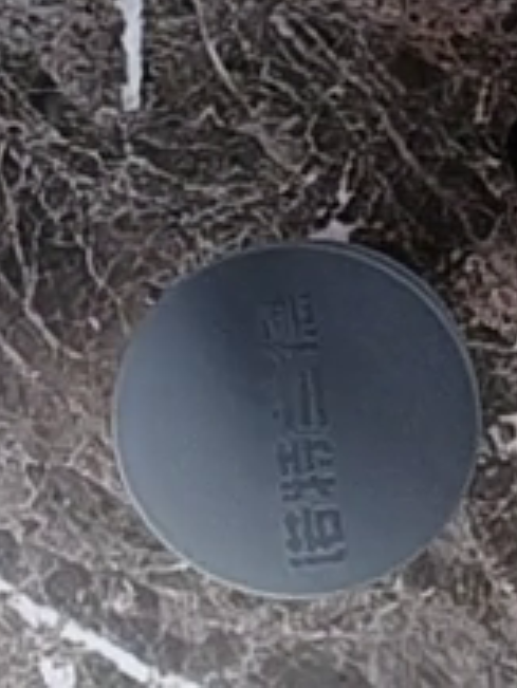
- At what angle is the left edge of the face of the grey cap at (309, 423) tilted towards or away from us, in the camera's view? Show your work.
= Normal (right, down, forward): (-0.10, 0.07, -0.99)
Result: 3° away
